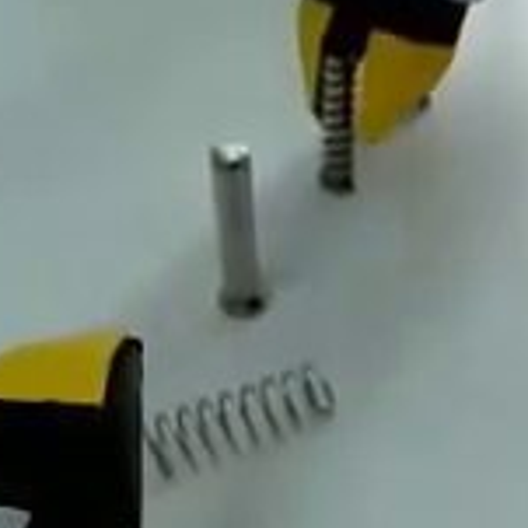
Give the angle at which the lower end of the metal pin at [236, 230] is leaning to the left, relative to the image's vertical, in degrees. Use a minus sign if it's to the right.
-6
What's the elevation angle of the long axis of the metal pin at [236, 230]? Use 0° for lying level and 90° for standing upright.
87°
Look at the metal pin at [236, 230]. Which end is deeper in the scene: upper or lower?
the lower end
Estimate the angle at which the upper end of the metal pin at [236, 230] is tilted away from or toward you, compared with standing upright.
toward me by 3°
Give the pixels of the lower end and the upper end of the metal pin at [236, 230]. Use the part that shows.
[246, 316] and [228, 144]
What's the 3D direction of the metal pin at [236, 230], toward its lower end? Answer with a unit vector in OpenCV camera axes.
[0.06, 0.75, 0.66]
